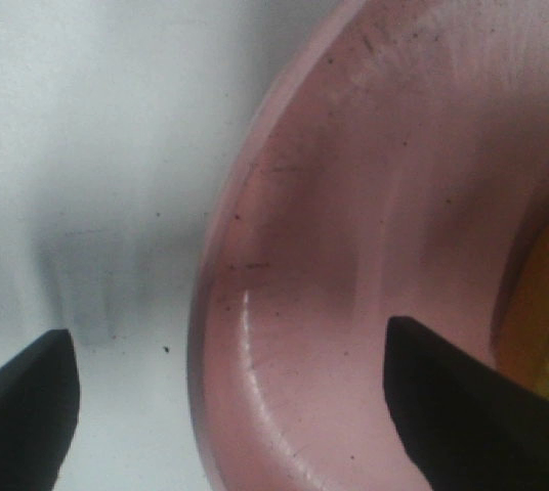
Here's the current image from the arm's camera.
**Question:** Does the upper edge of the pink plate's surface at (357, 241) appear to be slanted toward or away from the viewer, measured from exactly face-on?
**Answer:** toward

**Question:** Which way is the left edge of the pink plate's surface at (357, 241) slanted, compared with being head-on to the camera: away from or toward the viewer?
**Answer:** toward

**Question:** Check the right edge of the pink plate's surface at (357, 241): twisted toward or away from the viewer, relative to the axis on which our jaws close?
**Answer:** away

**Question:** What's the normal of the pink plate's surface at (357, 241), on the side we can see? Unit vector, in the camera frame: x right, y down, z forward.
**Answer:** [0.26, 0.37, -0.89]

